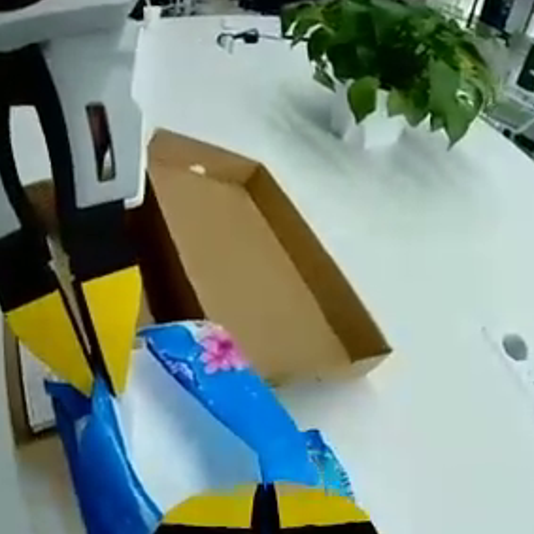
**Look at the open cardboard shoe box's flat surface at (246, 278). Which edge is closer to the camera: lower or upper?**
The lower edge

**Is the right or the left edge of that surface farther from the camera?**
The right edge

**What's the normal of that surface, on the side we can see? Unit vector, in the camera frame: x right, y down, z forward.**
(0.55, -0.70, -0.45)

